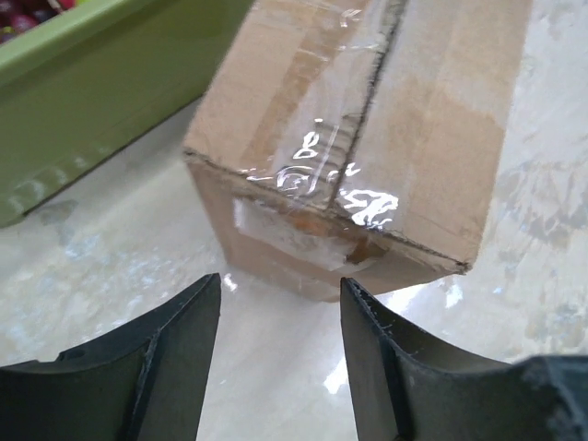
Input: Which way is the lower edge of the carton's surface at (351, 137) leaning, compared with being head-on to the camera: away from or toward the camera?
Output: Toward the camera.
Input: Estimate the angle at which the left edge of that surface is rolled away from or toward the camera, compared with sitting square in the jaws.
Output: Toward the camera by 1 degree.
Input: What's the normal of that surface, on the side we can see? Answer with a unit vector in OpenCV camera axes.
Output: x=0.02, y=-0.27, z=-0.96
